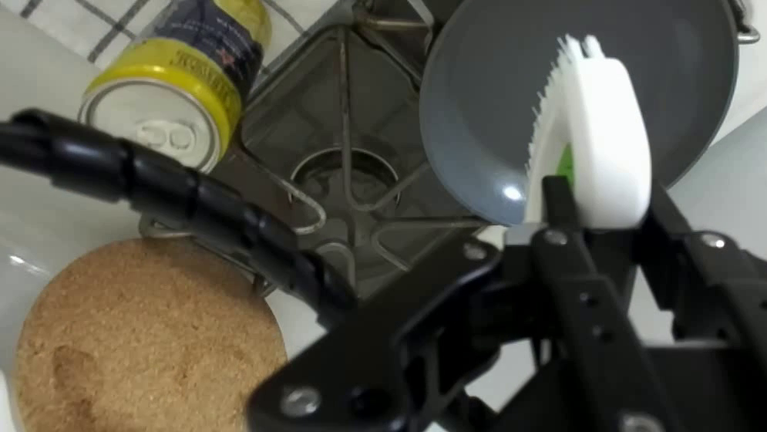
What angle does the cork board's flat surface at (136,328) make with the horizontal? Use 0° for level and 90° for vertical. 75°
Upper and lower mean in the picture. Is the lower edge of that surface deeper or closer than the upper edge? closer
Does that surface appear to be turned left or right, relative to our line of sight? right
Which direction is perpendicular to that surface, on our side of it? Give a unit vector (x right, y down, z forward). [0.73, -0.34, -0.59]
